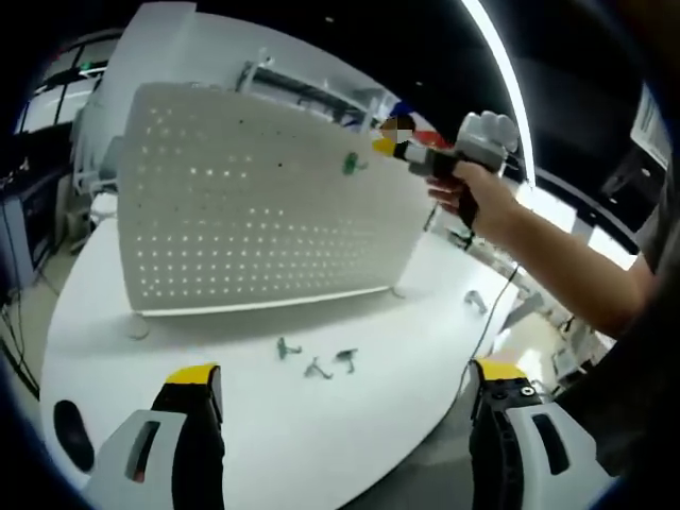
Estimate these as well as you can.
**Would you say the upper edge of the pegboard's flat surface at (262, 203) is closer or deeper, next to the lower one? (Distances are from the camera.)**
closer

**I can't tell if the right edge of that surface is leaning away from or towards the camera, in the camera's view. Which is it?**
away

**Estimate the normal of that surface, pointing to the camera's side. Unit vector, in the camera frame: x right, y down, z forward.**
(0.56, 0.50, -0.67)

